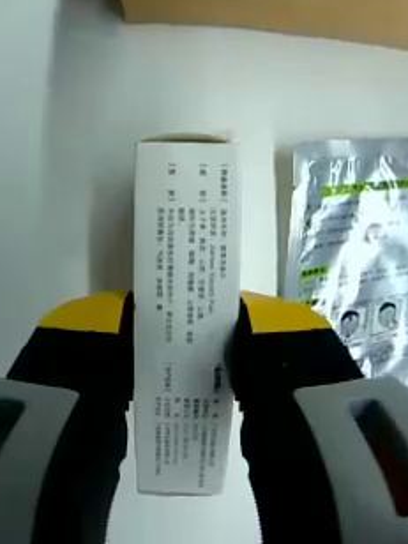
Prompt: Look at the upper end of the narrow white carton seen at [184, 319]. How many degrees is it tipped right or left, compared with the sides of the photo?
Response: 1° right

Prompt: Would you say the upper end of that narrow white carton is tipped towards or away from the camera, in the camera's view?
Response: towards the camera

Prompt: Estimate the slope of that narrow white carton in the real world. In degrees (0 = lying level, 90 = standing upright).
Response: 6°

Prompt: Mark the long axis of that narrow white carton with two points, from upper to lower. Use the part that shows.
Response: [187, 138] and [178, 494]

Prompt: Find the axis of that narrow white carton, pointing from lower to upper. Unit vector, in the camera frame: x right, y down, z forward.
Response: (0.01, -0.99, -0.14)

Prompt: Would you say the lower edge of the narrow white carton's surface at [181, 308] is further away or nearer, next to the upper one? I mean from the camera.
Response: further away

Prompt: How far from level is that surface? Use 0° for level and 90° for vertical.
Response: 8°

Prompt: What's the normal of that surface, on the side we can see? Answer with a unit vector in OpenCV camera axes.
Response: (0.05, 0.14, -0.99)

